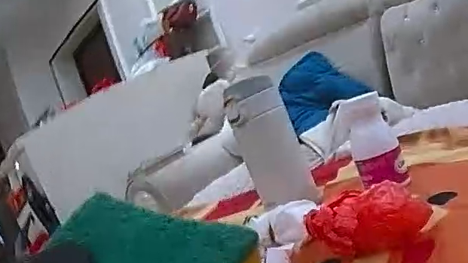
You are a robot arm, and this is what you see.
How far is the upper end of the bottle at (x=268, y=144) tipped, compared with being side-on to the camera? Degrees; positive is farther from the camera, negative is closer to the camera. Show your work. Ends: upper (x=245, y=78); lower (x=294, y=209)
Axis, lower to upper (right, down, forward): [-0.39, -0.92, -0.05]
Result: -6
